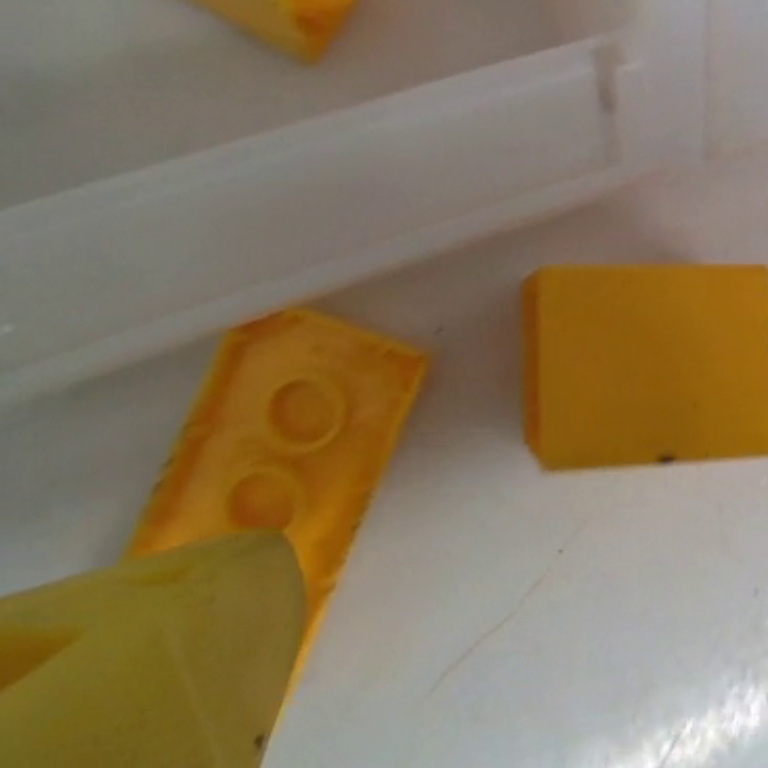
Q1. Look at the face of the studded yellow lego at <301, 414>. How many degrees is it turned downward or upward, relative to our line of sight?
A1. 6° down

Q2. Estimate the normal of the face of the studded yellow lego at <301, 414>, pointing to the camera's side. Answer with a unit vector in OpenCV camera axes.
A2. [0.00, 0.07, -1.00]

